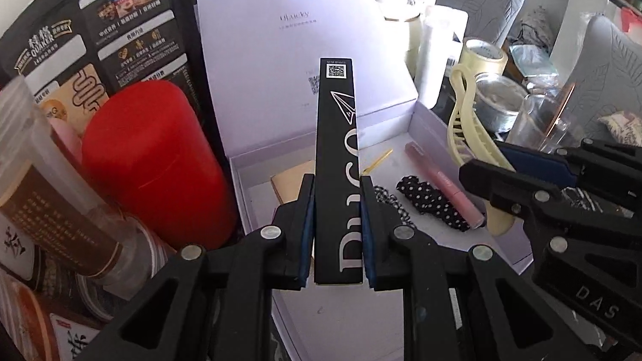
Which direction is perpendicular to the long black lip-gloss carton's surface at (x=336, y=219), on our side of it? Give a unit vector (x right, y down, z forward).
[-0.01, -0.33, -0.94]
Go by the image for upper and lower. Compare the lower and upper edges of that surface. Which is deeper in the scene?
upper
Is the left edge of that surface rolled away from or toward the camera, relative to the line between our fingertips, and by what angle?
toward by 1 degree
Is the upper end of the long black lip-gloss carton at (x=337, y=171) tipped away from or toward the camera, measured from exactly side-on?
away
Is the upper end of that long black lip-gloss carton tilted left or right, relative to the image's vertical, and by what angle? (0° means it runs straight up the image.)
0 degrees
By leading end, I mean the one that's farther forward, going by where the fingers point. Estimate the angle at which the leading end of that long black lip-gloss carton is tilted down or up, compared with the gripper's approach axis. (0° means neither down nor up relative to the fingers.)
up by 40 degrees
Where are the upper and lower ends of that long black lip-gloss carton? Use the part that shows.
(x=337, y=58) and (x=336, y=284)
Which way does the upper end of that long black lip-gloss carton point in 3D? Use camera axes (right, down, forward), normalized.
[0.03, -0.94, 0.34]
